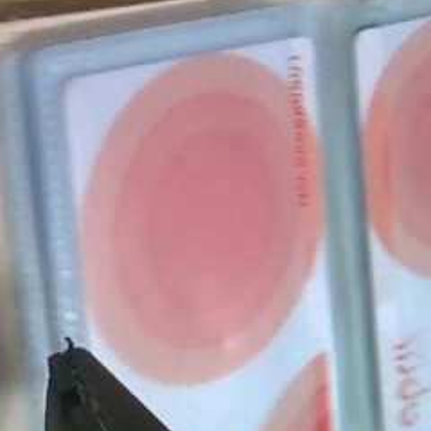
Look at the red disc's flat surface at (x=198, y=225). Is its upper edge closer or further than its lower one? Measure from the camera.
closer
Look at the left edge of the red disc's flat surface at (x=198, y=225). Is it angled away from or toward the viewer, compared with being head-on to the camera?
toward the viewer
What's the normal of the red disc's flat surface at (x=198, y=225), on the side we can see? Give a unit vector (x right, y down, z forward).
[0.71, 0.13, -0.69]
